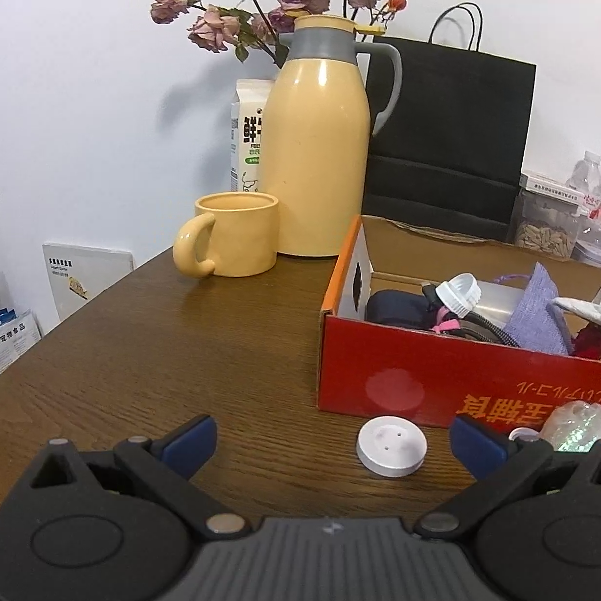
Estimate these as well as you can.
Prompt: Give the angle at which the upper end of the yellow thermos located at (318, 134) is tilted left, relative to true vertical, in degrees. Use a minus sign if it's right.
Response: 4

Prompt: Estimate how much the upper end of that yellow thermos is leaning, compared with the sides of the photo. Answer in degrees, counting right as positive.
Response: 0

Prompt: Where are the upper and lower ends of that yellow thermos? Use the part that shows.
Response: (319, 14) and (319, 257)

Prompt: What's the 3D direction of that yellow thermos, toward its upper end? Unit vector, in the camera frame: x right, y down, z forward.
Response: x=-0.03, y=-0.94, z=-0.35

